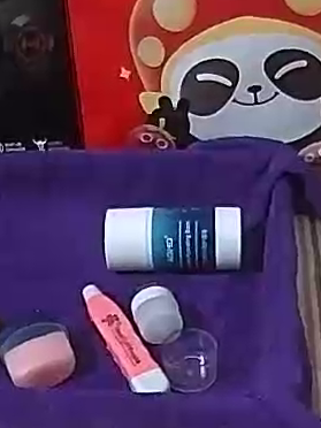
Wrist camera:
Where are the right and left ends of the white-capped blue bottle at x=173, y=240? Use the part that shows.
x=242, y=241 and x=104, y=241
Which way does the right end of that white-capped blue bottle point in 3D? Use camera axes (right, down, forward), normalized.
(1.00, 0.00, -0.09)
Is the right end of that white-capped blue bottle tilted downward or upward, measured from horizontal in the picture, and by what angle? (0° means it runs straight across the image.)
0°
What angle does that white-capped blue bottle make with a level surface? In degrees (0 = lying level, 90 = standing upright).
0°
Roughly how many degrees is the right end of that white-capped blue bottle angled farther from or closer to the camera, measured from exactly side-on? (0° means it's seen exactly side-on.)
Closer to the camera by 4°
